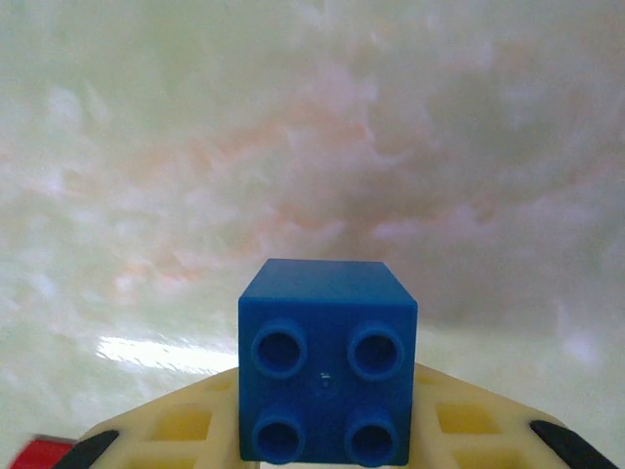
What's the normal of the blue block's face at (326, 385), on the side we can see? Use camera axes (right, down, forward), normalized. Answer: (-0.02, 0.08, -1.00)
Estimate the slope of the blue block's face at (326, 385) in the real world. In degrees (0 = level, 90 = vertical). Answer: 5°
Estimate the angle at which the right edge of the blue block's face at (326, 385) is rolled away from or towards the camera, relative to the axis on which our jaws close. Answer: 0°
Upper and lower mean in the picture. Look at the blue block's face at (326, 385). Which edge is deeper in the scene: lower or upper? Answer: lower
